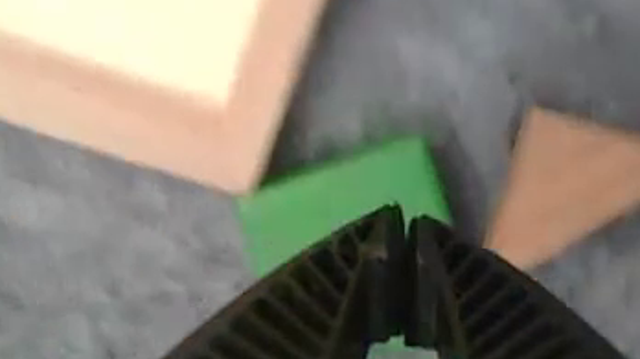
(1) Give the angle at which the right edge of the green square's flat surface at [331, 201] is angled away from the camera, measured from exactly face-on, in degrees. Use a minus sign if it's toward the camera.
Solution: -6
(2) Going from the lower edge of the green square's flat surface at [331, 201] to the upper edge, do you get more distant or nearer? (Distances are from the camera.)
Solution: nearer
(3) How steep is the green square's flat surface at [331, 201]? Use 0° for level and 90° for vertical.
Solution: 5°
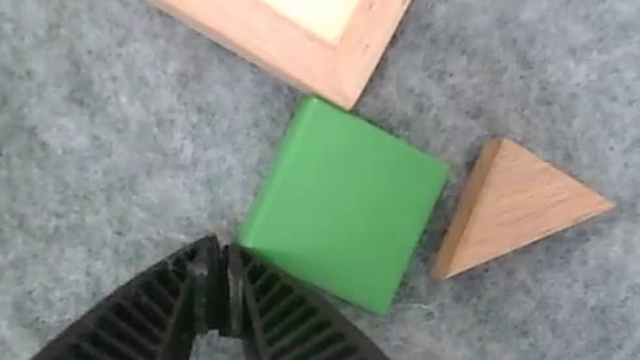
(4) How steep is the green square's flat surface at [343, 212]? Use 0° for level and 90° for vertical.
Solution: 2°
